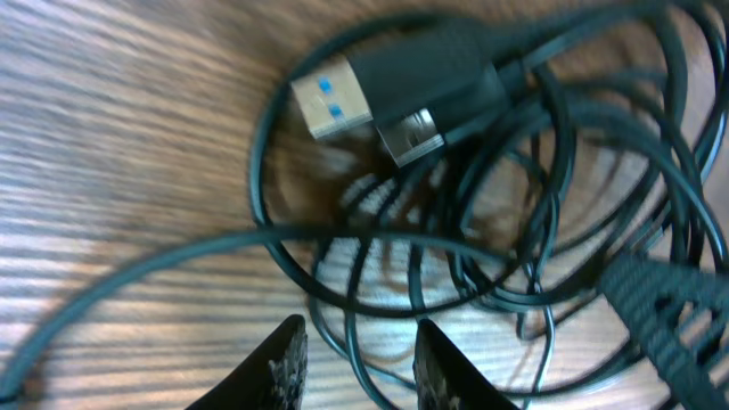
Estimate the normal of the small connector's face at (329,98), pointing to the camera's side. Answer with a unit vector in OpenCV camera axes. [0.08, 0.19, -0.98]
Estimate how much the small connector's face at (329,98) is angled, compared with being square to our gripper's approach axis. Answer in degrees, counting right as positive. 5
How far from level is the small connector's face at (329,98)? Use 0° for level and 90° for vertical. 27°.
